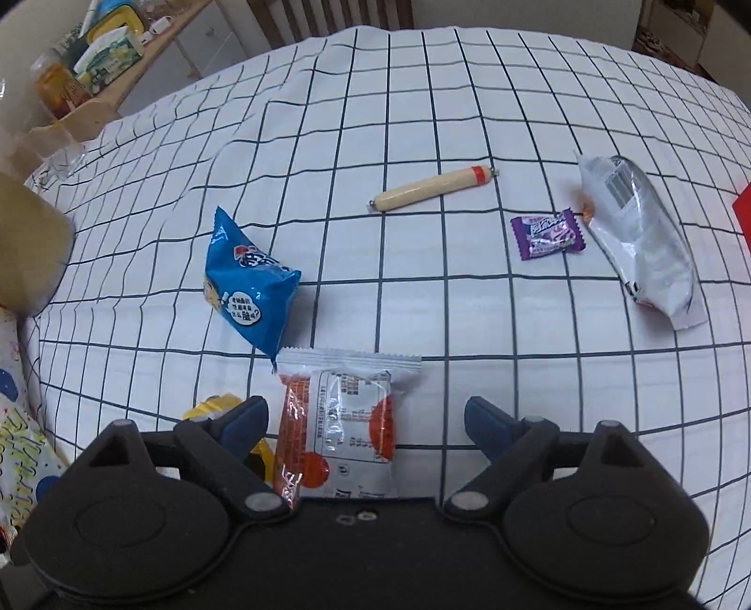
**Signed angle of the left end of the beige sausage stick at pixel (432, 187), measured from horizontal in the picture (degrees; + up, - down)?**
-16

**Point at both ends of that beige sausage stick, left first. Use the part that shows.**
(369, 206) and (496, 170)

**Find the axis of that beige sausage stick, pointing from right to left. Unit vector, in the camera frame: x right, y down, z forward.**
(-0.95, 0.31, 0.06)

